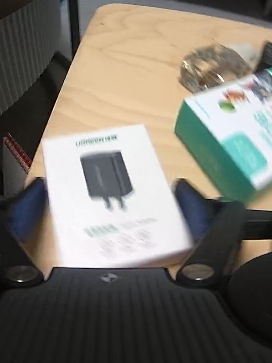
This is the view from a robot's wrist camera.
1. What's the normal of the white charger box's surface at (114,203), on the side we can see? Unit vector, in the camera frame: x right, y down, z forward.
(0.05, -0.48, -0.87)
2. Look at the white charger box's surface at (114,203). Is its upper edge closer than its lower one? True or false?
false
